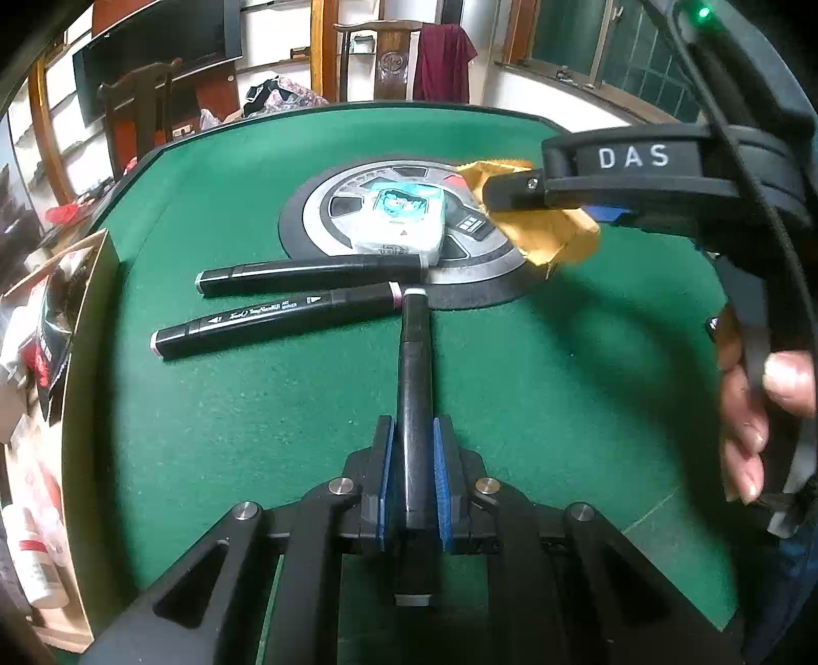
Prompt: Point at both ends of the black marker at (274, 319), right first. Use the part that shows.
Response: (402, 295) and (150, 348)

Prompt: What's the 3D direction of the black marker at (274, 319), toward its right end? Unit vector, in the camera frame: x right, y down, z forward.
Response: x=0.96, y=-0.18, z=0.22

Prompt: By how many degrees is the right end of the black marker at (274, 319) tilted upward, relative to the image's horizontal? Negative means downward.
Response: 12

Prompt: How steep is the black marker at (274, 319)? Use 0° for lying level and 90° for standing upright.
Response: 0 degrees

